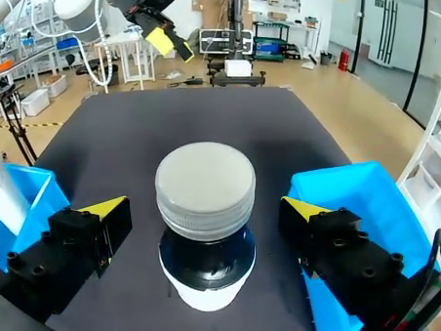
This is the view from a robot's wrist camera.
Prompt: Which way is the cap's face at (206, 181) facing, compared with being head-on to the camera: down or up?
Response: up

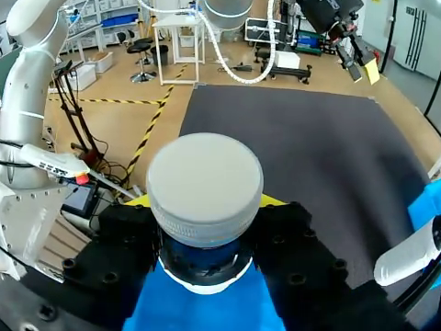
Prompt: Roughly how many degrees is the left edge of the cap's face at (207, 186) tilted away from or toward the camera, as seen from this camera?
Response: 0°

